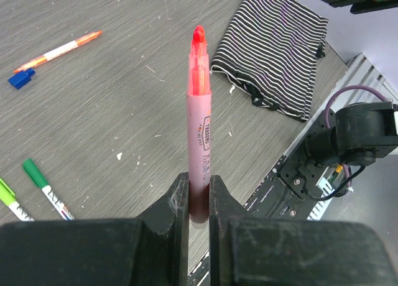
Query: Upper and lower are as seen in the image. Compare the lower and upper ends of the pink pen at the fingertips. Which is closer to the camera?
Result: the upper end
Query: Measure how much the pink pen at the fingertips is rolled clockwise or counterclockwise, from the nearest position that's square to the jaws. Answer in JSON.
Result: {"direction": "counterclockwise", "degrees": 1}
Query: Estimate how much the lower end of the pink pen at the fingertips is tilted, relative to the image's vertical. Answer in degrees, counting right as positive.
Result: 0
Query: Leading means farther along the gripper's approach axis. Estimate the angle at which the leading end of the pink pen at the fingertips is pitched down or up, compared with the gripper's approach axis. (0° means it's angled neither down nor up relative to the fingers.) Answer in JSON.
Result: {"direction": "up", "degrees": 68}
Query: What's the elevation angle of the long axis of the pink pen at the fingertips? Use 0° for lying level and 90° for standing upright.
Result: 40°
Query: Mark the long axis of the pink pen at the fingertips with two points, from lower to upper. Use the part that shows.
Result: 198,223 and 198,25
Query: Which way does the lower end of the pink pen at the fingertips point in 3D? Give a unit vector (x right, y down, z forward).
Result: (0.00, 0.89, 0.45)
